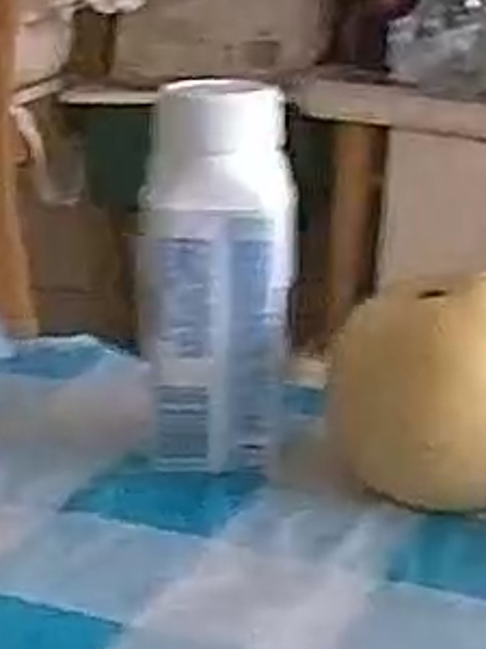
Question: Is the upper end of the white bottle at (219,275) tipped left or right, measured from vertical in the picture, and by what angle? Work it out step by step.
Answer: Ends: upper (225,80); lower (213,473)
Result: 2 degrees right

